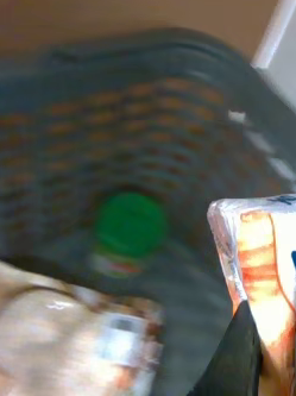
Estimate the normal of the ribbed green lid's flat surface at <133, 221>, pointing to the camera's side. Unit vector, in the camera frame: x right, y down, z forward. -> (0.19, -0.49, -0.85)
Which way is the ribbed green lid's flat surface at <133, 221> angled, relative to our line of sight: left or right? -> Right.
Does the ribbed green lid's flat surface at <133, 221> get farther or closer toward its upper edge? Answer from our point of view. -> Farther.
